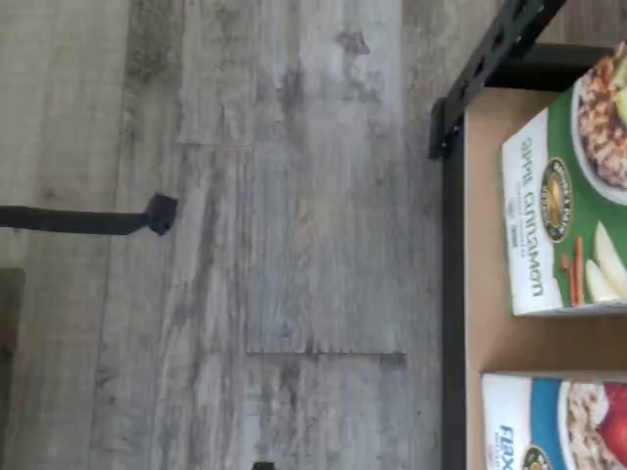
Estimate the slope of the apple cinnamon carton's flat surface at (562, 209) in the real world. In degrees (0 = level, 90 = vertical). 87 deg
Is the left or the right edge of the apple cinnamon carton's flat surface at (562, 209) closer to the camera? the right edge
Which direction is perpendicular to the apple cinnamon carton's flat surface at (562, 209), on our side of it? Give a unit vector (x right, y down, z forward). [-1.00, 0.00, -0.08]
